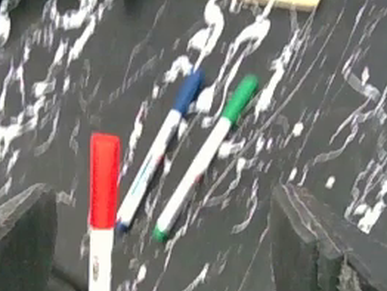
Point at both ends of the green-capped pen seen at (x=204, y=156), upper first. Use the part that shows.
(x=254, y=76) and (x=154, y=237)

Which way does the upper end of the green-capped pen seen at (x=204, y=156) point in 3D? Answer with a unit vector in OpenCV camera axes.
x=0.52, y=-0.82, z=0.25

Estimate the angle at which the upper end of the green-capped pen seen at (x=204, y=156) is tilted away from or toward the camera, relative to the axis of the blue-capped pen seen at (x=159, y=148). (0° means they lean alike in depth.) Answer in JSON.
{"direction": "toward", "degrees": 3}

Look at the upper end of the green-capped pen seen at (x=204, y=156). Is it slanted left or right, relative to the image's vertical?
right

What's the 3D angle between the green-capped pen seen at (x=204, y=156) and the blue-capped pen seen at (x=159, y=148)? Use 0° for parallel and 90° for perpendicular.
7°

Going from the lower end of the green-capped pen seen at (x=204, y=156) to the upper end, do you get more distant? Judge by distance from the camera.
yes

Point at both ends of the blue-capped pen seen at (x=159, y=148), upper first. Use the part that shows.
(x=200, y=69) and (x=117, y=229)

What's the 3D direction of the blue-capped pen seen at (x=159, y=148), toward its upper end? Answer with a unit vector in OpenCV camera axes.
x=0.43, y=-0.85, z=0.30

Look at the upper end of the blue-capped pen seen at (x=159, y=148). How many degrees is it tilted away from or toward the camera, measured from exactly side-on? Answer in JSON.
{"direction": "away", "degrees": 16}

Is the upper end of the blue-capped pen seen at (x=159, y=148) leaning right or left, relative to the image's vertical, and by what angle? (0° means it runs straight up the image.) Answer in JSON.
{"direction": "right", "degrees": 27}

